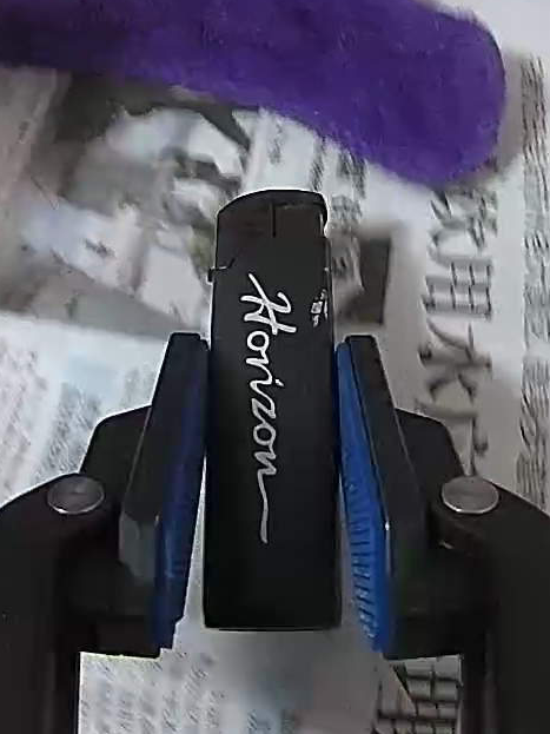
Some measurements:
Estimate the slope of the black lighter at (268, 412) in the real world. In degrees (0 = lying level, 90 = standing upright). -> 2 degrees
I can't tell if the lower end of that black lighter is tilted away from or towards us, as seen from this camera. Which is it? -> towards us
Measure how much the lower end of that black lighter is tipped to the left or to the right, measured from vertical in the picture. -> 0 degrees
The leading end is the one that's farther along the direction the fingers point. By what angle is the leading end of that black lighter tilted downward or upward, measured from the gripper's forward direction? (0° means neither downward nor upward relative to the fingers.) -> upward by 37 degrees
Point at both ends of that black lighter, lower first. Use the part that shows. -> (269, 630) and (266, 192)
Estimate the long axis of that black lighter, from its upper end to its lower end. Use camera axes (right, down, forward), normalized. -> x=0.01, y=0.92, z=-0.38
